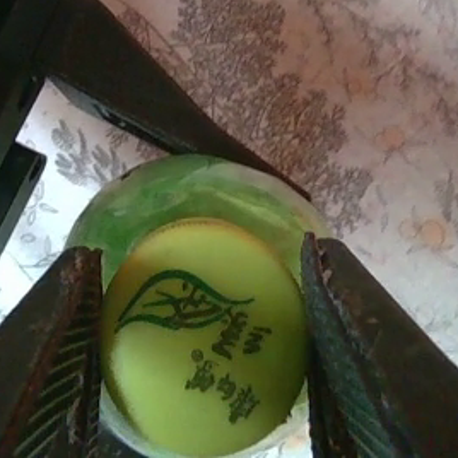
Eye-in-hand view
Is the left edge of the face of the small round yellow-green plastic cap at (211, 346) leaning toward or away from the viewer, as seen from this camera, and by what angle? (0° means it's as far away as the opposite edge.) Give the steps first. Normal (right, down, forward): x=0.12, y=-0.04, z=-0.99
Result: 5° toward
